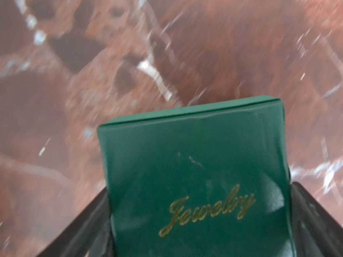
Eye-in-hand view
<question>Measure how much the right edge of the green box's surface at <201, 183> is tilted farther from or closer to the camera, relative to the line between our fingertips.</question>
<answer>farther from the camera by 6°</answer>
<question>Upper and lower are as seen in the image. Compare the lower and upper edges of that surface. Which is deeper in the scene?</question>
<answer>the lower edge</answer>
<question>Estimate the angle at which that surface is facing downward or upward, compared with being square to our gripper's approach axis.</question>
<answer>upward by 27°</answer>
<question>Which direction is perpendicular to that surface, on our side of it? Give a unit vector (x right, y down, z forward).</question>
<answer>[-0.09, 0.21, -0.97]</answer>
